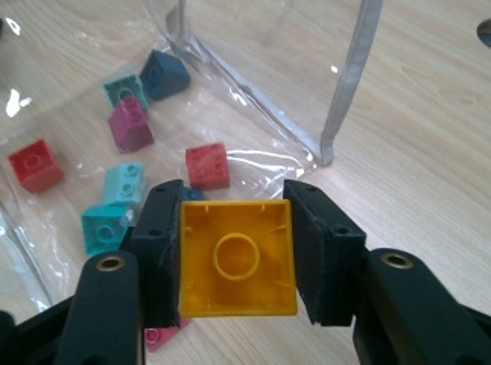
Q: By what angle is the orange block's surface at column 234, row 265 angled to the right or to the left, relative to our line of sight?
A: to the right by 3°
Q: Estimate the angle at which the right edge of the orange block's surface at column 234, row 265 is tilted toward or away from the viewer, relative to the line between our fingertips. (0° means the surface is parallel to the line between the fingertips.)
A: toward the viewer by 2°
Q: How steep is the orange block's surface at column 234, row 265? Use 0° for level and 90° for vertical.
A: 15°
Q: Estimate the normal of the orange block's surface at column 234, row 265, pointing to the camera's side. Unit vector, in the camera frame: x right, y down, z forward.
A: [0.09, -0.18, -0.98]
